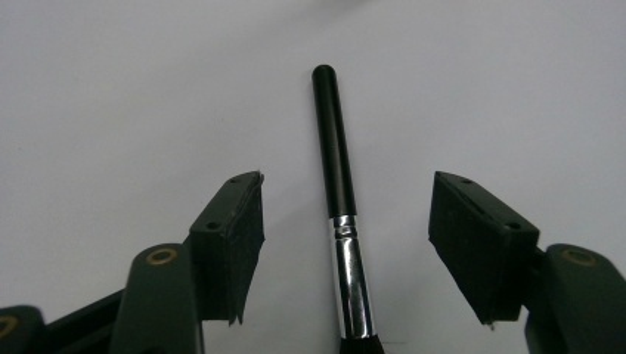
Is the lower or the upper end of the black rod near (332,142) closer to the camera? The lower end.
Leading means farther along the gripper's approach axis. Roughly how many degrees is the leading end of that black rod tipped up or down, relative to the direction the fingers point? Up by 56°.
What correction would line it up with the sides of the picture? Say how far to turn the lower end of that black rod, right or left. Turn it left by 8°.
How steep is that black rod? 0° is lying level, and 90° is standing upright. 0°.
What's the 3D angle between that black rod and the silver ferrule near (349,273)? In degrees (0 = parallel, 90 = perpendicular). 1°.
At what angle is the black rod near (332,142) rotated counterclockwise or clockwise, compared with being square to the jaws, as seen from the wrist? Counterclockwise by 8°.
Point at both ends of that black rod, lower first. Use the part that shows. (343,216) and (321,65)
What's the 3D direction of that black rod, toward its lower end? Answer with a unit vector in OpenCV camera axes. x=0.12, y=0.95, z=-0.28
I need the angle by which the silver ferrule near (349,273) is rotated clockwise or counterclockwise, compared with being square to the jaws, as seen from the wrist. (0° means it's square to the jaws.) Counterclockwise by 7°.
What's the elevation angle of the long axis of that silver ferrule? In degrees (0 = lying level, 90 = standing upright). 0°.
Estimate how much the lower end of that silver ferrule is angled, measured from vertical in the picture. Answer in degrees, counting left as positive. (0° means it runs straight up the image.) -7
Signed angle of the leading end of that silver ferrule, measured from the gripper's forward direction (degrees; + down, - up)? -57
